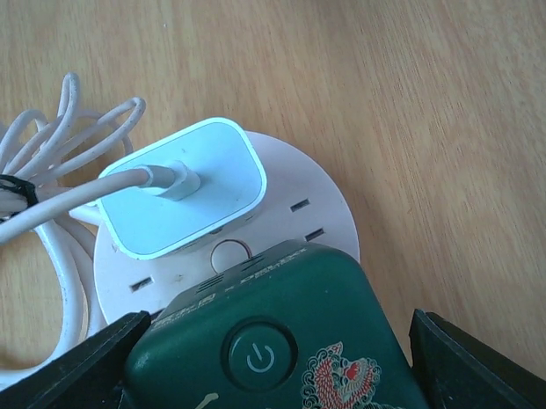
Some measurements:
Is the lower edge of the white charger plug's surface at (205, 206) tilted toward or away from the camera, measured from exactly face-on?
Toward.
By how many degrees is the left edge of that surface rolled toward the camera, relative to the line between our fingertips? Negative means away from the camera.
-3
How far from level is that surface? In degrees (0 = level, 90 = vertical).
1°.
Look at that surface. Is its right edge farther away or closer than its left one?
Closer.
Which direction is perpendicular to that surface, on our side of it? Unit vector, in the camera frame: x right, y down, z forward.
(-0.08, -0.19, -0.98)
